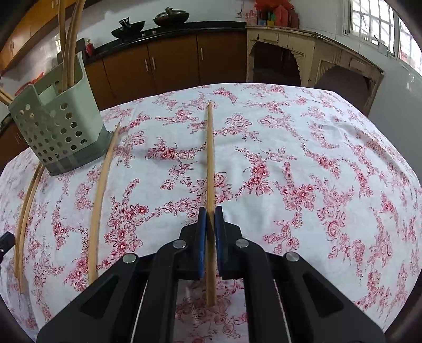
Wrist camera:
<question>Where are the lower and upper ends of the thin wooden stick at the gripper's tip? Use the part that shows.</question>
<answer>211,306 and 210,102</answer>
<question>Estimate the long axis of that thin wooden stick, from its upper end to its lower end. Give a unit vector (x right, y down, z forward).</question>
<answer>x=0.01, y=0.76, z=-0.65</answer>
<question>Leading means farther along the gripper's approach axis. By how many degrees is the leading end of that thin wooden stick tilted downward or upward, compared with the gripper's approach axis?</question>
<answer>Upward by 35 degrees.</answer>
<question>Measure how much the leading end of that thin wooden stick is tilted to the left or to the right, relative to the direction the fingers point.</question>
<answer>0 degrees.</answer>
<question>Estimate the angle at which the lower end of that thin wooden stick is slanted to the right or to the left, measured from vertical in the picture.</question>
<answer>0 degrees.</answer>
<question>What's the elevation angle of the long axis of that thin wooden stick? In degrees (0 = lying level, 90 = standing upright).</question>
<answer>0 degrees.</answer>
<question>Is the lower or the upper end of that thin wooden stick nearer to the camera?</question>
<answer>The lower end.</answer>
